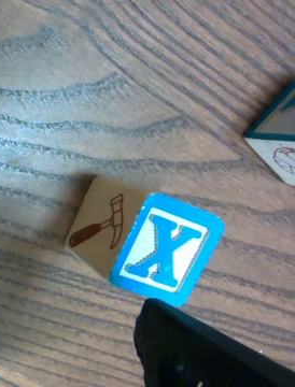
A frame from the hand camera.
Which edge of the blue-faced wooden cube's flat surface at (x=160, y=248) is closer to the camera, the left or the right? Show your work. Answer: Normal (right, down, forward): (0.58, 0.20, -0.79)
Result: The left edge.
